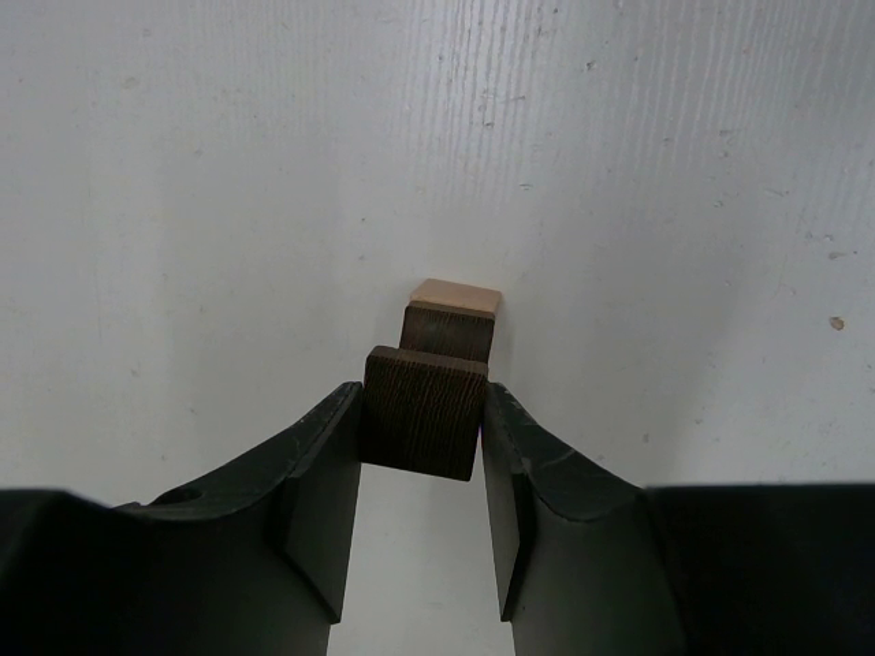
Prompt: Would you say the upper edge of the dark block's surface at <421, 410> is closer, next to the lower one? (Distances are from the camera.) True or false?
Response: True.

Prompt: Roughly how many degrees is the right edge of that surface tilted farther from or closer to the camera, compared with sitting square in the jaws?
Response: Closer to the camera by 7°.

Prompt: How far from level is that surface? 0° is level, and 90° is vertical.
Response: 6°.

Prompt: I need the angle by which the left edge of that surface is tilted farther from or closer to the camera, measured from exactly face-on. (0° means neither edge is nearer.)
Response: Farther from the camera by 10°.

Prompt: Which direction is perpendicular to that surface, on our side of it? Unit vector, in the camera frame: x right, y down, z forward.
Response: (-0.13, 0.18, -0.97)

